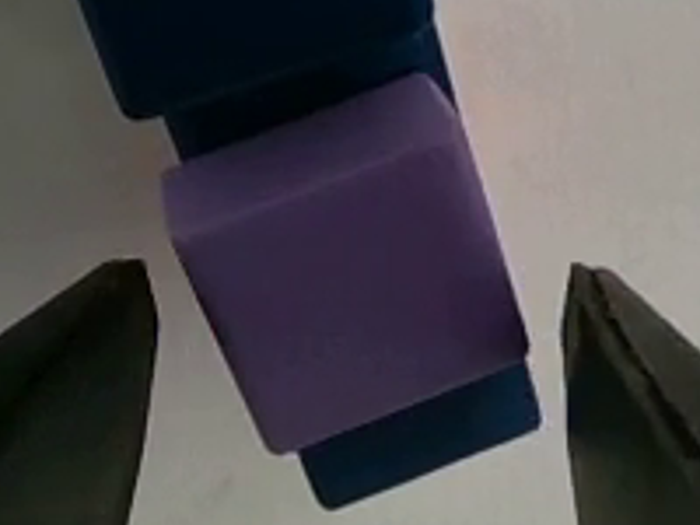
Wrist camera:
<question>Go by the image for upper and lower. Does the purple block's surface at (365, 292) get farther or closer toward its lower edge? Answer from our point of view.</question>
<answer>farther</answer>
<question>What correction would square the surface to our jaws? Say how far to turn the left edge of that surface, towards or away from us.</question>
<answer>turn it away from us by 14°</answer>
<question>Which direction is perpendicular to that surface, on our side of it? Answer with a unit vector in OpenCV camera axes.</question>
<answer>[0.19, 0.53, -0.83]</answer>
